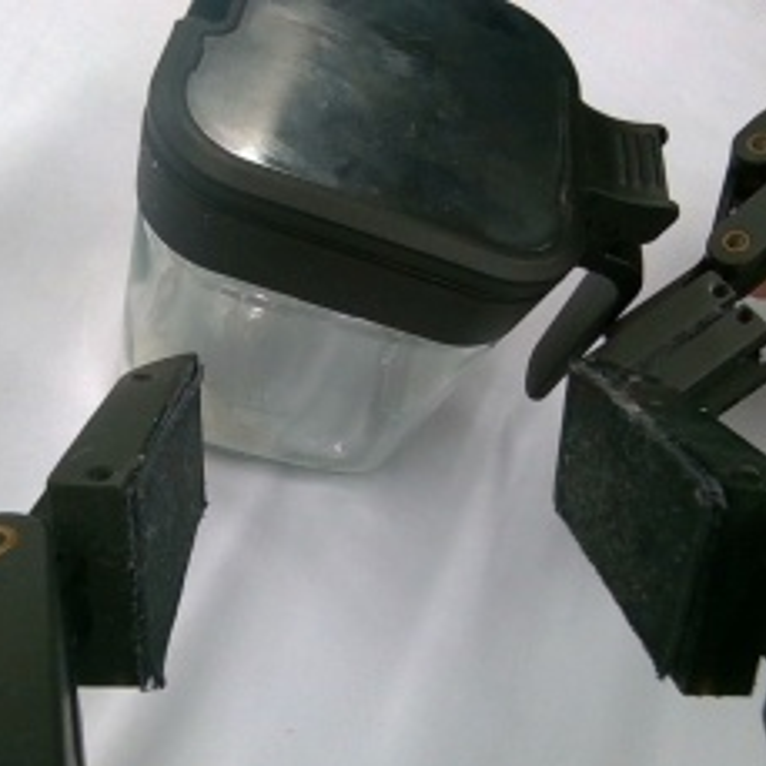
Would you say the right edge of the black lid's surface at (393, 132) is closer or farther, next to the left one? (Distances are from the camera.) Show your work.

Normal (right, down, forward): [0.34, -0.43, -0.84]
Result: farther

